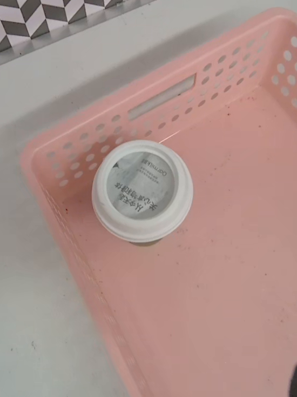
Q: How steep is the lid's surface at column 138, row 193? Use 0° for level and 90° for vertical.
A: 2°
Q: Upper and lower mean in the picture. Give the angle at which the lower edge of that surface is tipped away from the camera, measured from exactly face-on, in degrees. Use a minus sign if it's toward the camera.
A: -21
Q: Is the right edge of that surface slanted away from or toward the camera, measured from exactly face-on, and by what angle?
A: 2° toward the camera
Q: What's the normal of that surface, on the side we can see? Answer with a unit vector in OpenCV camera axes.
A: x=-0.01, y=-0.35, z=-0.94
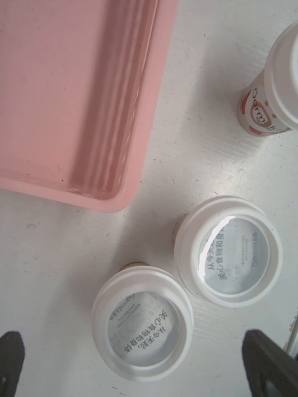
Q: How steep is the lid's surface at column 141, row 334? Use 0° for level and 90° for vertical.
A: 2°
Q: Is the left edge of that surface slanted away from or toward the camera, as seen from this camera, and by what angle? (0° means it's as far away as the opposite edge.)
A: 7° toward the camera
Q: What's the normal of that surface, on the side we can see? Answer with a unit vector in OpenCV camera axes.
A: x=0.15, y=0.01, z=-0.99
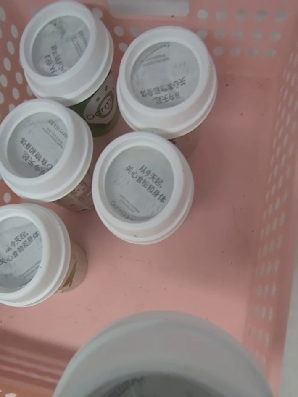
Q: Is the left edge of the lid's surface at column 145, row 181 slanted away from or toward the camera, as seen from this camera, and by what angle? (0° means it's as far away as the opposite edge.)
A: 10° away from the camera
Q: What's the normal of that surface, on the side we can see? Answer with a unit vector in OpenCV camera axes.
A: x=-0.15, y=-0.24, z=-0.96
